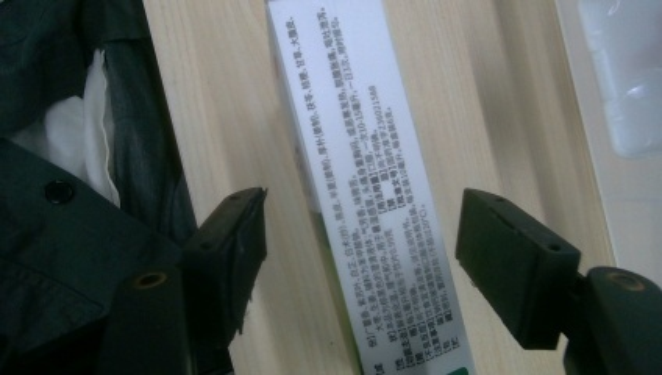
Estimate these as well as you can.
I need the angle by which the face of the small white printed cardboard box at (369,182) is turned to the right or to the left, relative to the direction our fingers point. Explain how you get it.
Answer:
Normal (right, down, forward): (0.10, 0.00, -1.00)
Fingers: (-0.01, -0.31, 0.95)
Result: to the right by 5 deg
